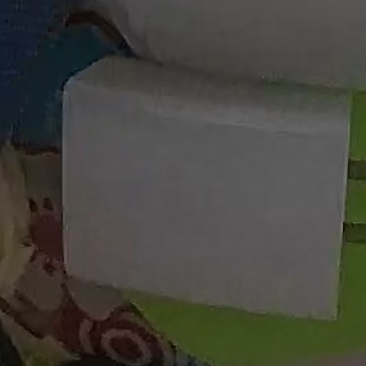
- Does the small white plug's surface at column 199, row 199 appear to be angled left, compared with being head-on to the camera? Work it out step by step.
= Normal (right, down, forward): x=-0.24, y=0.35, z=-0.90
Result: yes
